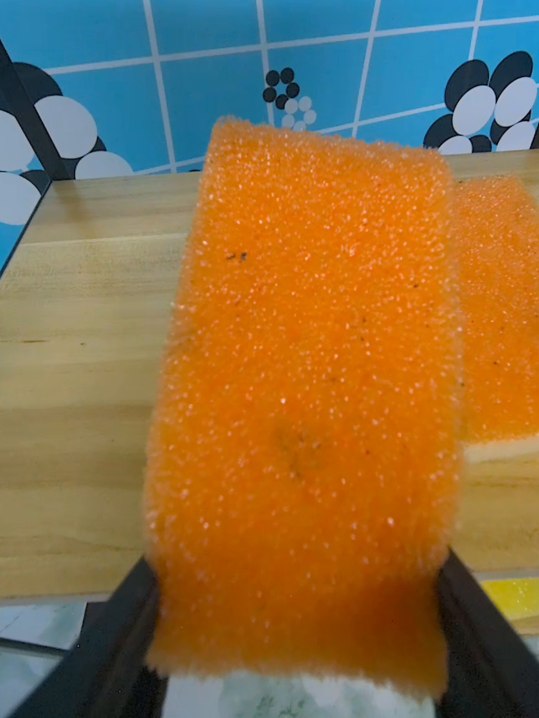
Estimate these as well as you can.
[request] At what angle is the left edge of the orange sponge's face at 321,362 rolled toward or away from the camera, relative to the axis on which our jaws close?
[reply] 2 degrees toward
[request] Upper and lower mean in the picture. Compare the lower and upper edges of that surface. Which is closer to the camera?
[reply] lower
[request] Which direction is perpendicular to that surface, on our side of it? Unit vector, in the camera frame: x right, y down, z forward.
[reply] x=-0.02, y=-0.36, z=-0.93
